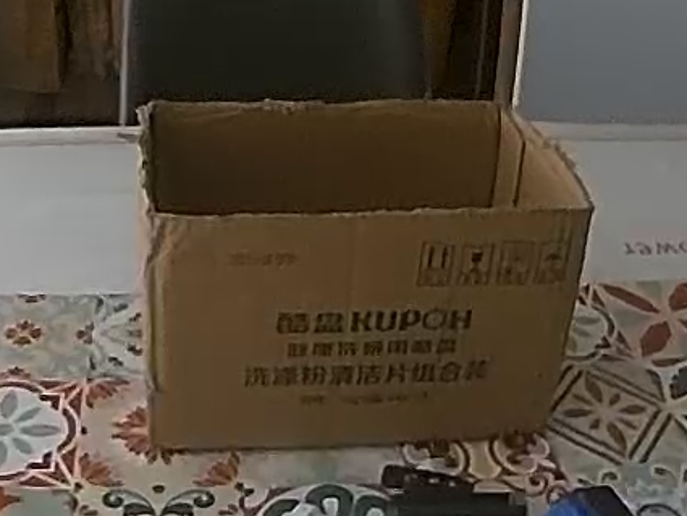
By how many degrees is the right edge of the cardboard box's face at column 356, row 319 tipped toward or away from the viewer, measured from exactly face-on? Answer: away by 12°
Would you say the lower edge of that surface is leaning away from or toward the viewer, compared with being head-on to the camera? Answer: away
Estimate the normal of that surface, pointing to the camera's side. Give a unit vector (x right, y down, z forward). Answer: (0.16, 0.52, -0.84)
